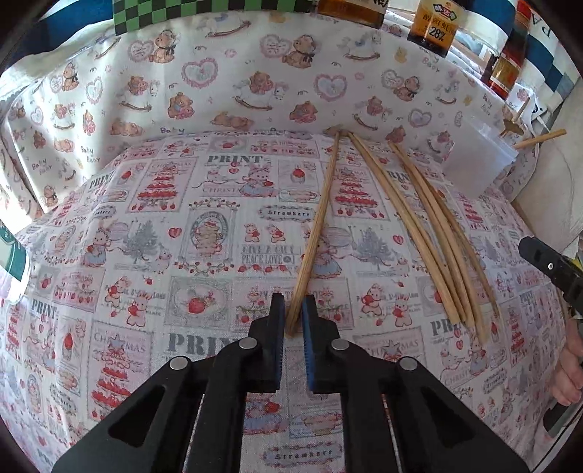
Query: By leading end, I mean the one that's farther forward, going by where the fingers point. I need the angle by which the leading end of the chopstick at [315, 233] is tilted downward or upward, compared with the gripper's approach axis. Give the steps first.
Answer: Ends: upper [339, 132]; lower [287, 334]
Axis, lower to upper (right, down, forward): x=0.26, y=-0.77, z=0.59
Fingers: x=-0.02, y=-0.24, z=0.97
Result: 39 degrees up
